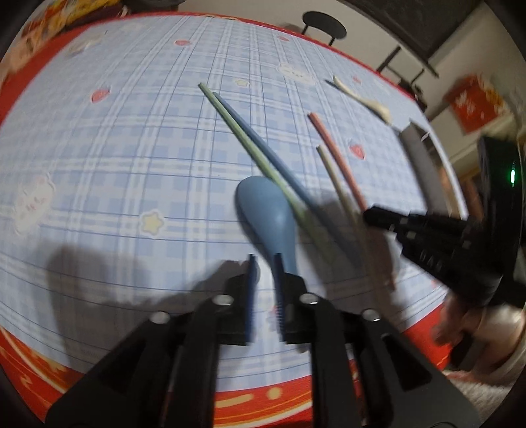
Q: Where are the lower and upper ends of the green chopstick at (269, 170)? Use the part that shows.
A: (334, 262) and (199, 83)
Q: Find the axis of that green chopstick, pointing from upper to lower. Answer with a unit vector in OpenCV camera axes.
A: [0.57, 0.81, -0.10]
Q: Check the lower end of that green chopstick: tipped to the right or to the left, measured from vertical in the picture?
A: right
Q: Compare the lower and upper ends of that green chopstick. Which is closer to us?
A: lower
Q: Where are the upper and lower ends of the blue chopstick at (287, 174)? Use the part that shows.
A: (212, 92) and (355, 261)
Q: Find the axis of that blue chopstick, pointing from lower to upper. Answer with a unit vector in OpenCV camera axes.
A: [-0.63, -0.78, 0.06]
